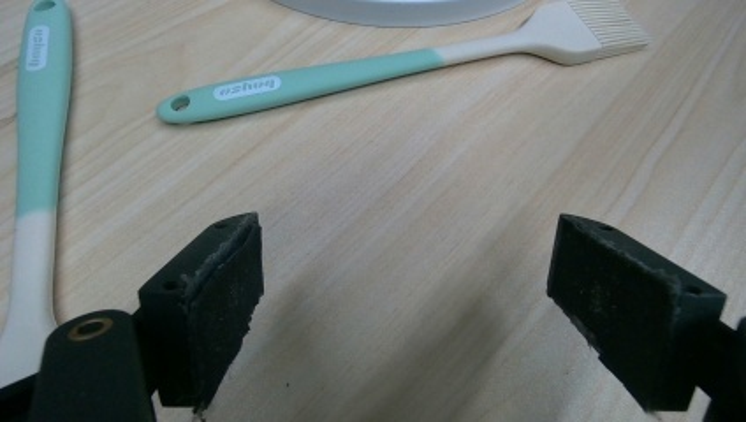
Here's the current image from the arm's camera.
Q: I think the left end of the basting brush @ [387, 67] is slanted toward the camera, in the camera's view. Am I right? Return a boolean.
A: True
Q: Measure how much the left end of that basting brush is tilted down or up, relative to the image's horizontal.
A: Down by 11 degrees.
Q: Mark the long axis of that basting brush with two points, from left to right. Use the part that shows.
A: [156, 113] and [648, 17]
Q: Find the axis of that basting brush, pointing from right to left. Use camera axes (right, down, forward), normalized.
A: [-0.95, 0.25, -0.17]
